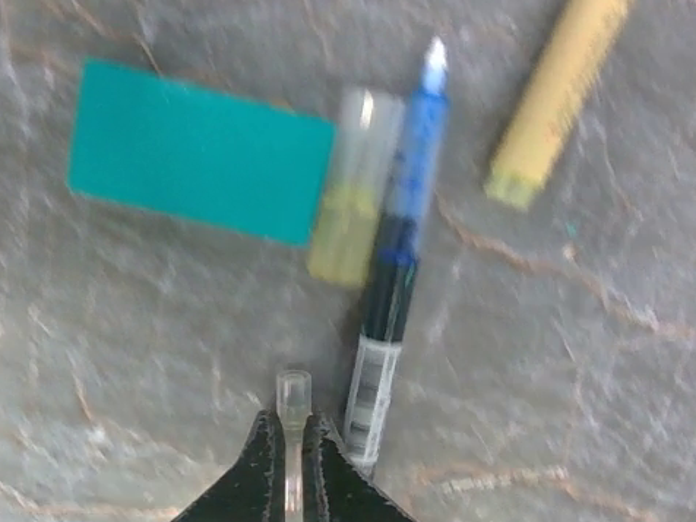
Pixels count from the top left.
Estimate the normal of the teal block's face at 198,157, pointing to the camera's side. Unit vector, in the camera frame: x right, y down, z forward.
(0.12, 0.16, -0.98)

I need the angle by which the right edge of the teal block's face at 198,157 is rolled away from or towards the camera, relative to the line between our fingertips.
away by 3 deg

